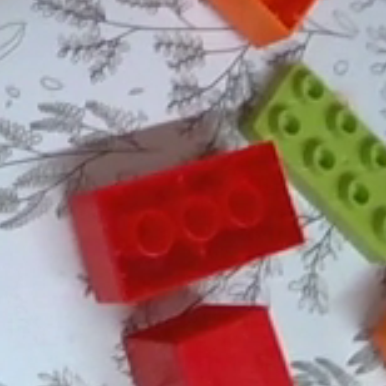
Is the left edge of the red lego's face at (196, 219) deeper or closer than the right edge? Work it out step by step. Normal (right, down, forward): (0.49, -0.09, -0.87)
Result: closer
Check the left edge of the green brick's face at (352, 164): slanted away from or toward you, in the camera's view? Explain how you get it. Normal (right, down, forward): (0.48, -0.07, -0.88)
Result: toward me
